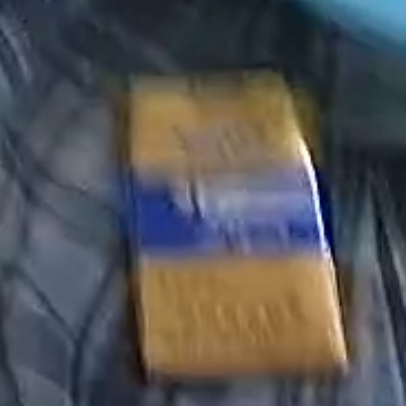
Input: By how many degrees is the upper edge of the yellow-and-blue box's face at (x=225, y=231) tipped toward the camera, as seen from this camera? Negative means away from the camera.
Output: -8
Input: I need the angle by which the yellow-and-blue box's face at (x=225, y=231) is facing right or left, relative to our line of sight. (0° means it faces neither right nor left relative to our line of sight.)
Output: 8 degrees left
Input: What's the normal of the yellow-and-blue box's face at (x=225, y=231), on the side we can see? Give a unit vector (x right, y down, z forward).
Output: [-0.15, -0.17, -0.97]
